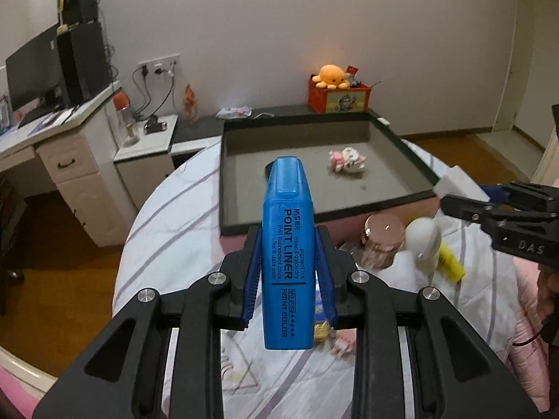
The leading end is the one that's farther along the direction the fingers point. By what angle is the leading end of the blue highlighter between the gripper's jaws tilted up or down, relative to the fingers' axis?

Up by 44 degrees

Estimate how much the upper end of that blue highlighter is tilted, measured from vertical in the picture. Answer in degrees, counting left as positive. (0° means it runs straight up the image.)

0

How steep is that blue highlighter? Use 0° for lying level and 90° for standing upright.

23 degrees

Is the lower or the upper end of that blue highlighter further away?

The upper end

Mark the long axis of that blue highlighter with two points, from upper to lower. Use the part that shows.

(288, 156) and (289, 349)

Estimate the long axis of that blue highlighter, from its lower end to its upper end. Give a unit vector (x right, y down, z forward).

x=0.01, y=-0.93, z=0.36

